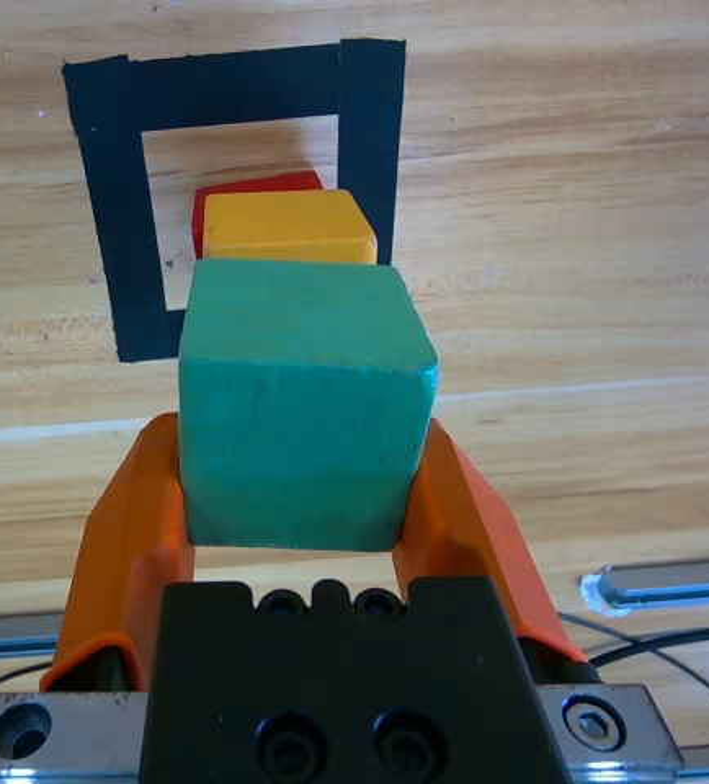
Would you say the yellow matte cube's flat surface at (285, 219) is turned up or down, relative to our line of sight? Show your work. Normal (right, down, forward): [0.06, -0.79, -0.61]
Result: up
